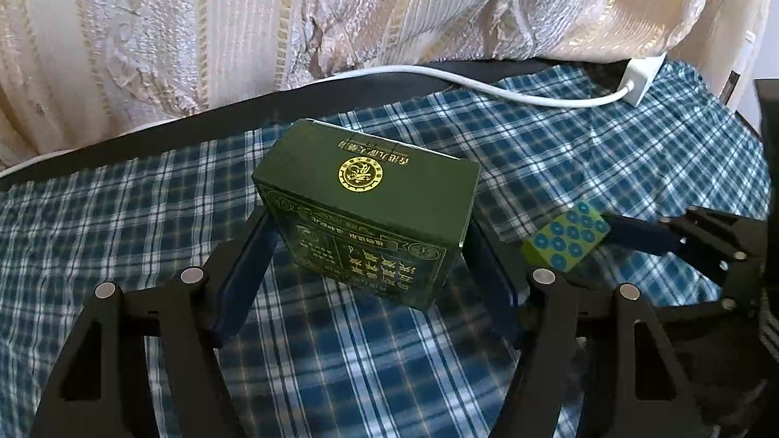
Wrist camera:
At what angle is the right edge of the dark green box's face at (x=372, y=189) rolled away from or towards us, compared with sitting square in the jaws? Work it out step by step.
Normal (right, down, forward): x=0.01, y=-0.45, z=-0.90
Line between the fingertips: x=1.00, y=-0.01, z=0.08
Result: Towards us by 4°.
